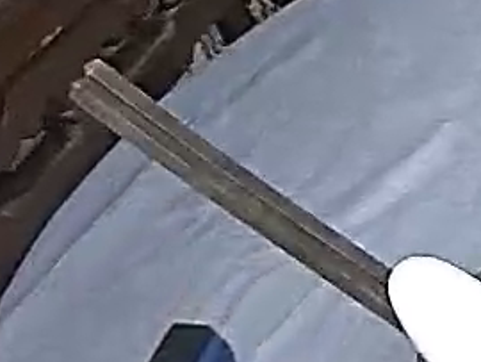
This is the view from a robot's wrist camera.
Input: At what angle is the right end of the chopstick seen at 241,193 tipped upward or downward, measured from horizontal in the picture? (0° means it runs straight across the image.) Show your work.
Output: Ends: right 406,306; left 79,76
Result: down by 35°
